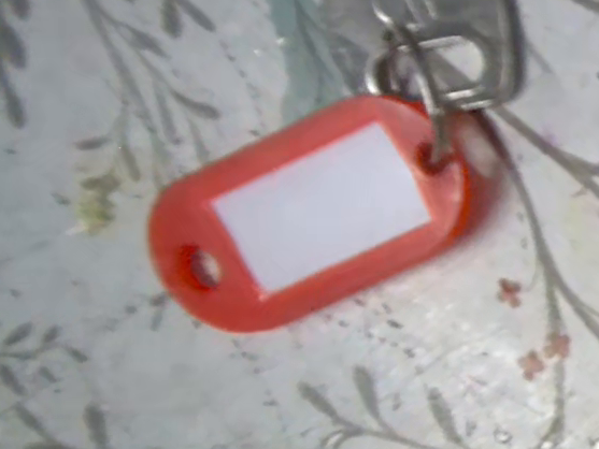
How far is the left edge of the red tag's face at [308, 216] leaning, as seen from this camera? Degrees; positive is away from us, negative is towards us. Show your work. Normal (right, down, forward): x=-0.67, y=0.14, z=-0.73
Result: 42
